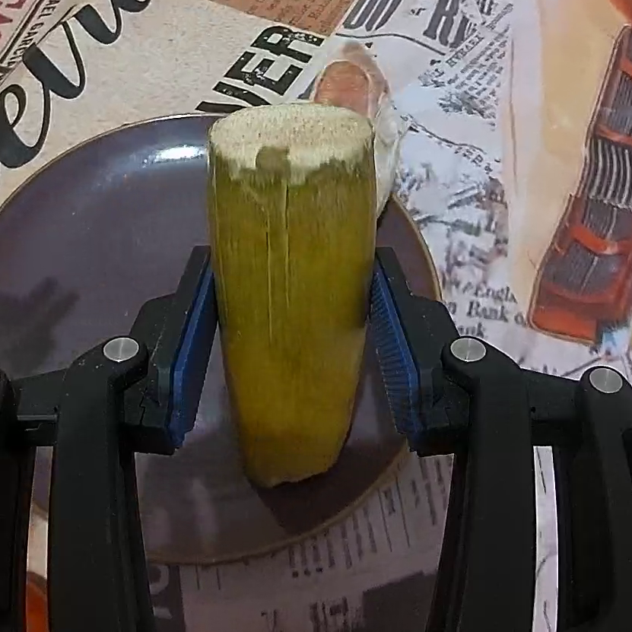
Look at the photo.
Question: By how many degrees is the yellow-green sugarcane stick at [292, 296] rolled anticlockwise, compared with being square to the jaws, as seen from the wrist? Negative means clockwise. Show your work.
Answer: Ends: upper [291, 103]; lower [293, 486]
Axis, lower to upper (right, down, forward): x=0.01, y=-0.82, z=-0.57
Fingers: x=-0.05, y=-0.58, z=0.81
Result: 1

